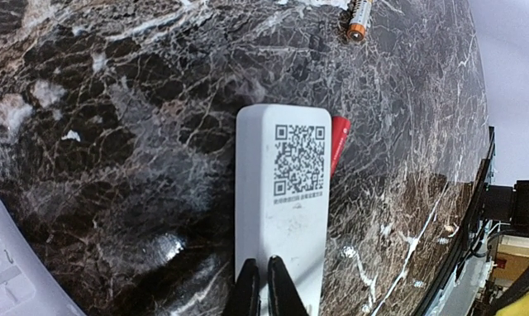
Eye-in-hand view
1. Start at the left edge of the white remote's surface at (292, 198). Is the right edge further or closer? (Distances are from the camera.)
further
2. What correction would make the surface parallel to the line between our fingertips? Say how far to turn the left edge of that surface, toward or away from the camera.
turn it 35 degrees away from the camera
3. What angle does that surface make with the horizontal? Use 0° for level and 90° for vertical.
1 degree
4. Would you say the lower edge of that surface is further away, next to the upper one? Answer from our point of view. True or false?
true
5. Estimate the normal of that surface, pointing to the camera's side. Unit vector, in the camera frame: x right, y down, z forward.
(0.58, 0.09, -0.81)
